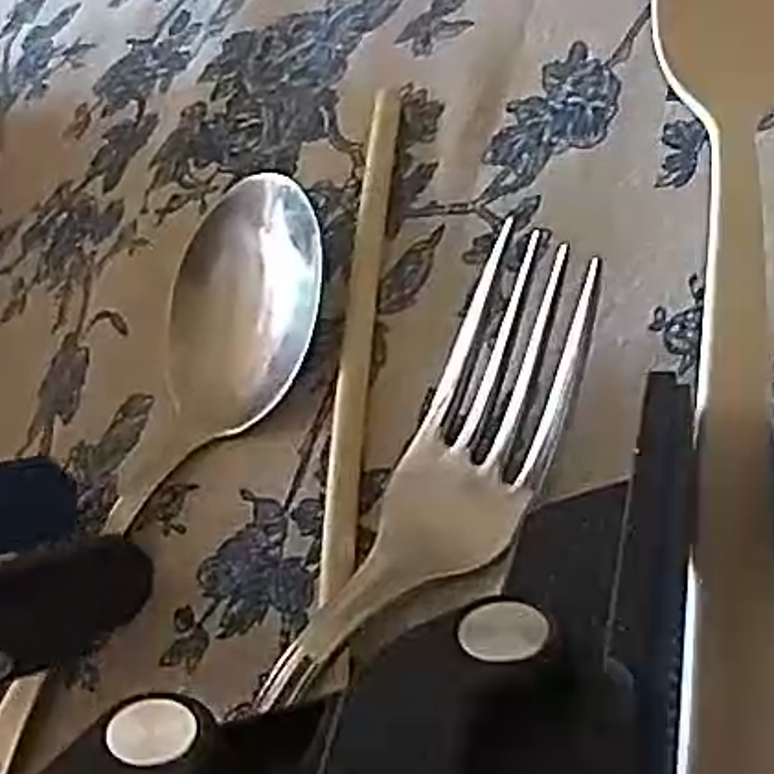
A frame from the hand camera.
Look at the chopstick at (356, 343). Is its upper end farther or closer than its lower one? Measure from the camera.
Farther
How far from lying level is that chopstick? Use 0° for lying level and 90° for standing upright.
0°
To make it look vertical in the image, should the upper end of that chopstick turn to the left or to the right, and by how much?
Turn it 6° to the left
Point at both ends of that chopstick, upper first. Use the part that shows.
(390, 84) and (335, 603)
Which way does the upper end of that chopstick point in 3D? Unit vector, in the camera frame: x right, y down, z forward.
(0.08, -0.88, 0.47)
